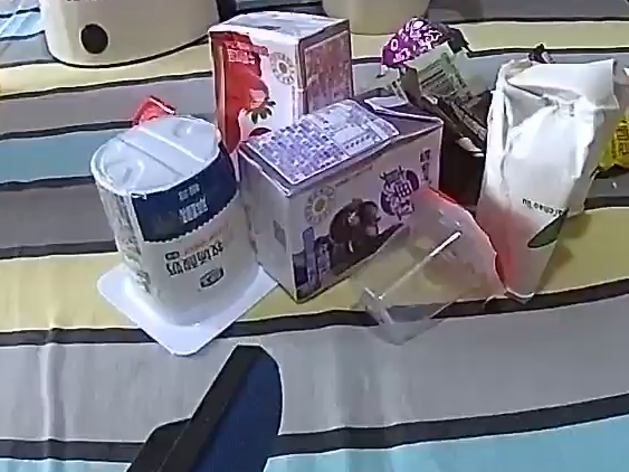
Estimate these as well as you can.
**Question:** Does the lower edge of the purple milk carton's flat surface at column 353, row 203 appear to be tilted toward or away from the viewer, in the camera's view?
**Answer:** Away.

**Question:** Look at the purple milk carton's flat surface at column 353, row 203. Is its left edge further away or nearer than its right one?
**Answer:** Nearer.

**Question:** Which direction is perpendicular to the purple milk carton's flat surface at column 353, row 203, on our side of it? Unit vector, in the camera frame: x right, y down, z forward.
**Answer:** [0.60, 0.47, -0.64]

